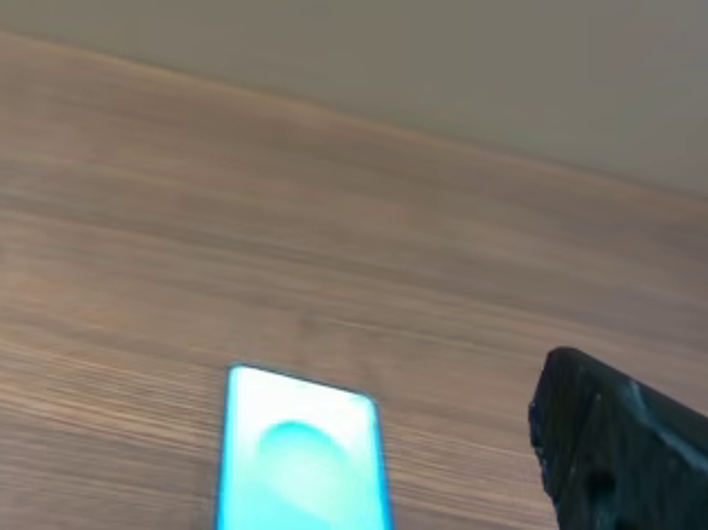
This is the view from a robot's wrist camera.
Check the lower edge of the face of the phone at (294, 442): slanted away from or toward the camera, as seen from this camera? Toward the camera
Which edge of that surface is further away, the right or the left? The right edge
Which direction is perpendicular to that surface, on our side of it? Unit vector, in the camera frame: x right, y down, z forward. x=0.31, y=-0.77, z=-0.56
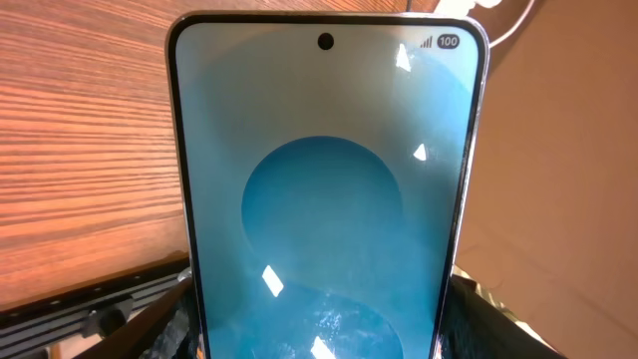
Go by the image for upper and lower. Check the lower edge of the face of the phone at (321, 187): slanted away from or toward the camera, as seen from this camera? Away from the camera
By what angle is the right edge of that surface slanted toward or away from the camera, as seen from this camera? 0°
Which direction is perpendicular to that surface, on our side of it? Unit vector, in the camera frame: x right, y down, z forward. x=-0.01, y=0.27, z=-0.96
